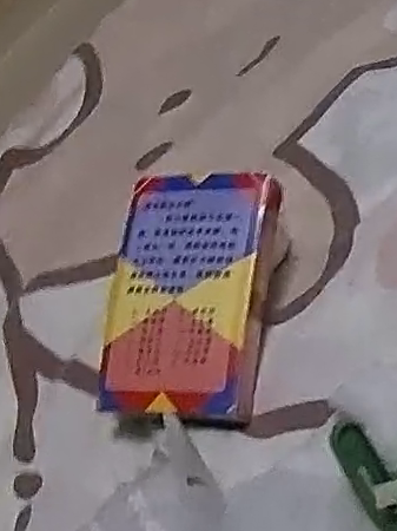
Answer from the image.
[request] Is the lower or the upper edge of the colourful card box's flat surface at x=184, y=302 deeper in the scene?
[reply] upper
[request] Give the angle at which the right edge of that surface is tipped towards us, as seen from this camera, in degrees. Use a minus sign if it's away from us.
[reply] 26
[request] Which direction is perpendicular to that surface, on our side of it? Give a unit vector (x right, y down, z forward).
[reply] (-0.40, -0.32, -0.86)
